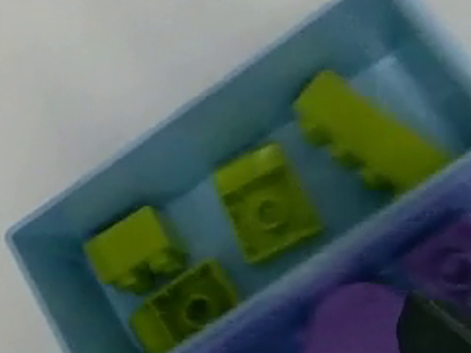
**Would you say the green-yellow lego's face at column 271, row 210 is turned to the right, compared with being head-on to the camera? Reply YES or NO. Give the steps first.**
Normal (right, down, forward): (-0.34, -0.20, -0.92)
Result: NO

